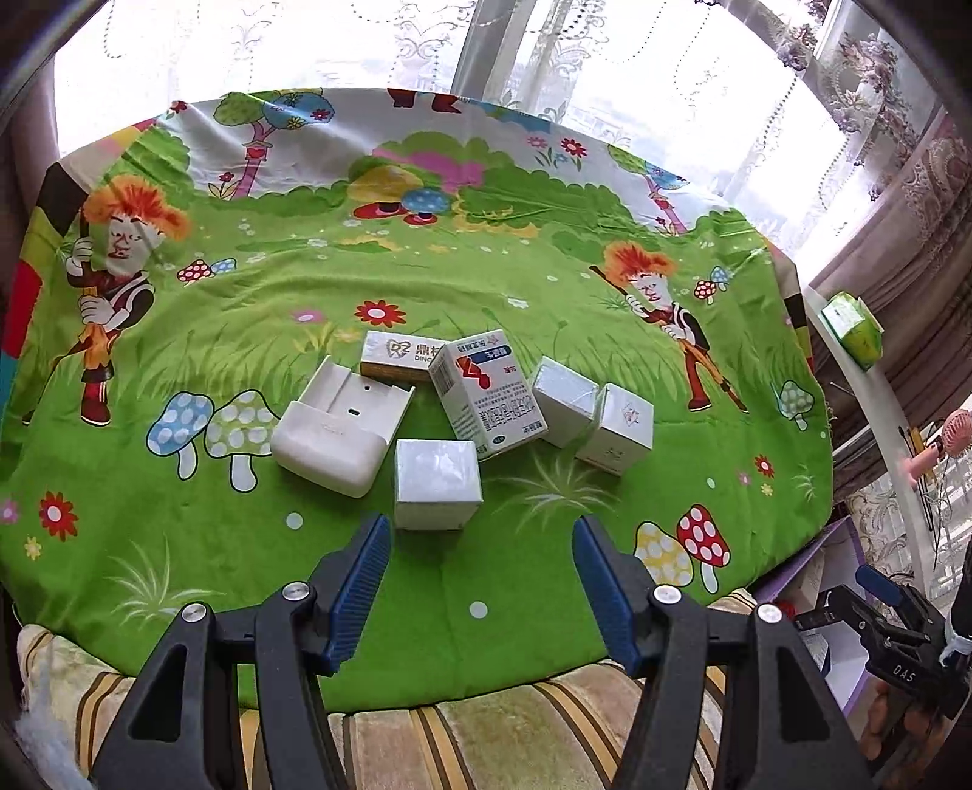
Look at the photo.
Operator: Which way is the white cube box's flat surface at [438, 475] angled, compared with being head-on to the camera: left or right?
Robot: Right
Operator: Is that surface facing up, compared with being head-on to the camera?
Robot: Yep
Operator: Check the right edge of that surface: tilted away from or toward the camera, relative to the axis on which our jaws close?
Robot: Away from the camera
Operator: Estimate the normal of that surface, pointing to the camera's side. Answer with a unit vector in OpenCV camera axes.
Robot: (0.27, -0.57, -0.78)
